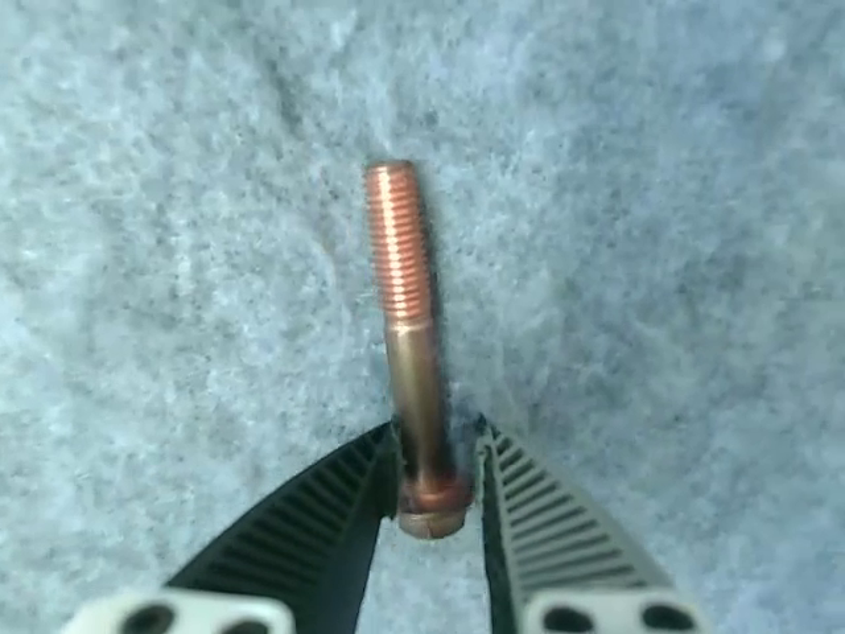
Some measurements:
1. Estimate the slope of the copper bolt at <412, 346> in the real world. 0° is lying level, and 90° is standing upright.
9°
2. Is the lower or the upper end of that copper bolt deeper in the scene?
Lower
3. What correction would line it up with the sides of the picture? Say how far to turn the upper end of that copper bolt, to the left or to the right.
Turn it 8° right
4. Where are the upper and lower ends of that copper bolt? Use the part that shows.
<387, 162> and <438, 537>
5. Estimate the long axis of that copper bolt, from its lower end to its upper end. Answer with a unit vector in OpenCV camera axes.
(-0.12, -0.94, -0.31)
